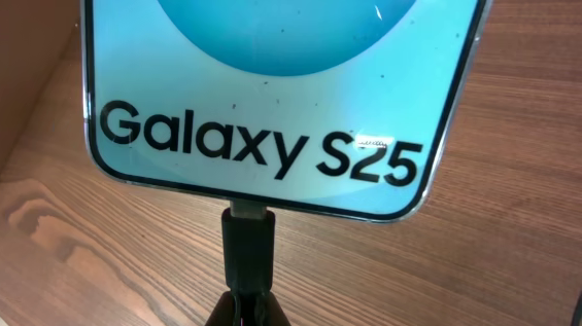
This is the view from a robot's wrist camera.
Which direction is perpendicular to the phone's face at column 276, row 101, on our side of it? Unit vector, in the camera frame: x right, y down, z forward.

x=-0.03, y=0.21, z=-0.98

